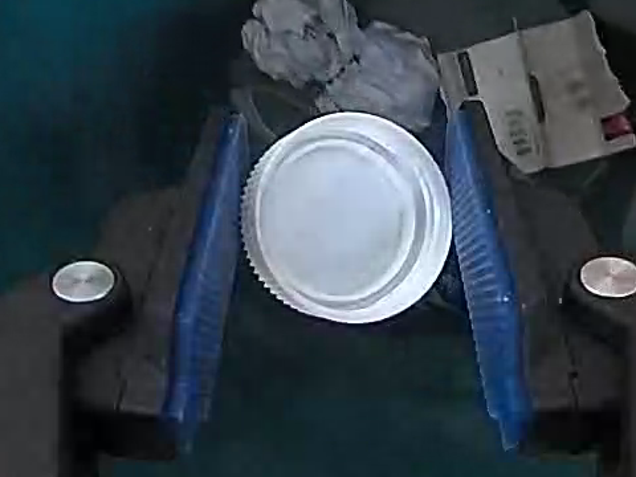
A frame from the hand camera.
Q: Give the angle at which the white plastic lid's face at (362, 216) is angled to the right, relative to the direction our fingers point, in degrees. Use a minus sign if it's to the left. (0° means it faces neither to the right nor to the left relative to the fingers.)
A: 0
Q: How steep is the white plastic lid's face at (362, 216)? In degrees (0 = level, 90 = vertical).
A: 13 deg
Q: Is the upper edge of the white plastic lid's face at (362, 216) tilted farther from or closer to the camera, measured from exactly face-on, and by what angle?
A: 2 deg closer to the camera
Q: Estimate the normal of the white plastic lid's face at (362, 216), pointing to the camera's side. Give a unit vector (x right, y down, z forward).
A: [-0.03, 0.06, -1.00]
